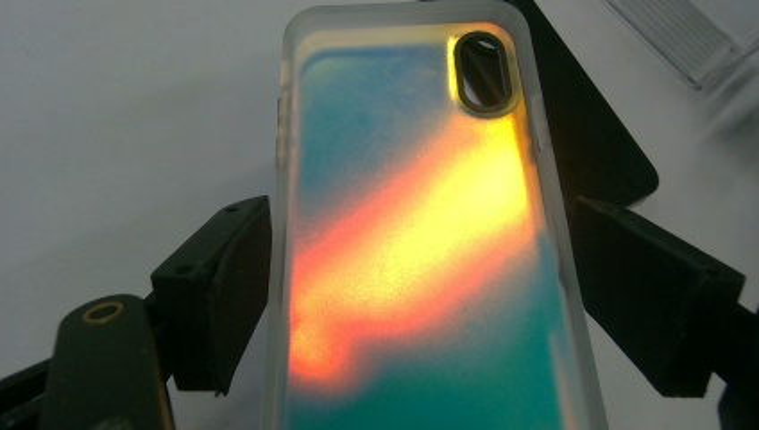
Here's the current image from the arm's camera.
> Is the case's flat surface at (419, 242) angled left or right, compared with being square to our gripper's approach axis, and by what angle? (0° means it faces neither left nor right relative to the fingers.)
3° left
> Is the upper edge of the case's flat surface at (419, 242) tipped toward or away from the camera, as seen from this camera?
Away from the camera
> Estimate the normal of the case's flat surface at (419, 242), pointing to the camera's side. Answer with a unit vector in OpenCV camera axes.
x=-0.04, y=-0.32, z=-0.95
